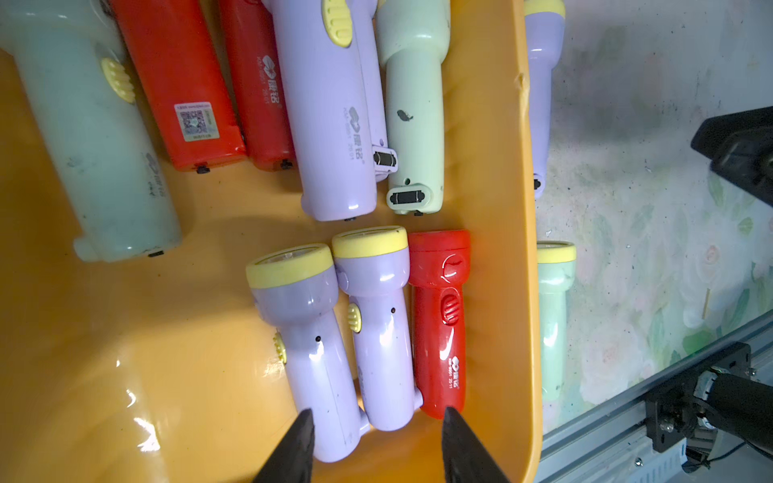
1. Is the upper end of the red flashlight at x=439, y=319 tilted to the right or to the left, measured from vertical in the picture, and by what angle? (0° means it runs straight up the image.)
left by 1 degree
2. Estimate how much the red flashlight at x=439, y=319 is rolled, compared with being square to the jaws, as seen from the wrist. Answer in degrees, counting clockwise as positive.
-4
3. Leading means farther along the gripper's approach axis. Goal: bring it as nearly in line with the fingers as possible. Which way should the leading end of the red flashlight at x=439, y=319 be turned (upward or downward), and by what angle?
turn it down by 72 degrees
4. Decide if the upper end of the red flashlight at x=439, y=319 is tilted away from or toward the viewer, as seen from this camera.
toward
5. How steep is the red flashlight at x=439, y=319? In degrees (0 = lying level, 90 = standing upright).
3 degrees
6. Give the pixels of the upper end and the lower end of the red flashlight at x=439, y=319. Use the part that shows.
x=436, y=231 and x=441, y=419
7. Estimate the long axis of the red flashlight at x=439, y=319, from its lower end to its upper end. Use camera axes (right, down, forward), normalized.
[-0.06, -0.99, -0.11]
